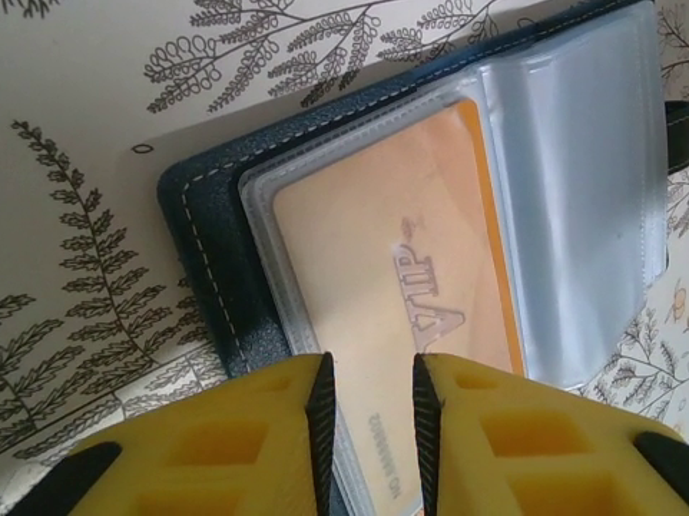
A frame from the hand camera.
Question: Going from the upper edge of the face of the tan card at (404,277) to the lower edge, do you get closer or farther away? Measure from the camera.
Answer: farther away

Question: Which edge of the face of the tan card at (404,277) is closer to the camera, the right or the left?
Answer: the left edge

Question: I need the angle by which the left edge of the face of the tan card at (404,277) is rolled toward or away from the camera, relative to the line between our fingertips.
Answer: 37 degrees toward the camera

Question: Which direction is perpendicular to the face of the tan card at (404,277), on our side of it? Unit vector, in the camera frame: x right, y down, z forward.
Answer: [0.56, 0.27, -0.78]

